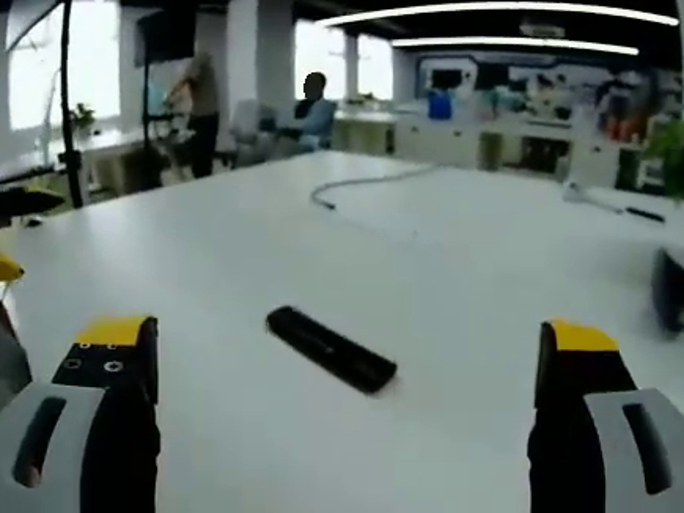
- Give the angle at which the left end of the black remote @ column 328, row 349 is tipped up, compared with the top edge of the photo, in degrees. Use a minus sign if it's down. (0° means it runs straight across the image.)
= 31
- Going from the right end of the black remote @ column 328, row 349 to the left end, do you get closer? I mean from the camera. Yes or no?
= no
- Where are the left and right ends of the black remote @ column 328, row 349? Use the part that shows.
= column 270, row 312 and column 388, row 383
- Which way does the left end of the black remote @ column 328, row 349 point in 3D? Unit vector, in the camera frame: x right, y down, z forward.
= [-0.76, -0.32, 0.57]
